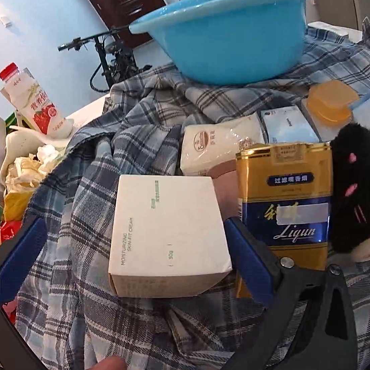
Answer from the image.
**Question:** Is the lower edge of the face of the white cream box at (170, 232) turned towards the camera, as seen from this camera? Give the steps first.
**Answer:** Normal (right, down, forward): [0.19, -0.64, -0.75]
Result: Yep

